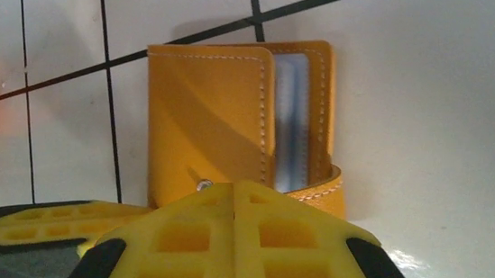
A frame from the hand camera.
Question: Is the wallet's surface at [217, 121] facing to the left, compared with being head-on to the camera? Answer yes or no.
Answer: yes

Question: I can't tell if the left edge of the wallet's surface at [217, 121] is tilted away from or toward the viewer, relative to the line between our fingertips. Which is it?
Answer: away

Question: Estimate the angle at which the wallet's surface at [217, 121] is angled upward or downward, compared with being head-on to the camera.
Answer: down by 12°

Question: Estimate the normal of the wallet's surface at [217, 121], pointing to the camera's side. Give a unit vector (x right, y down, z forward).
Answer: (-0.62, 0.19, -0.76)

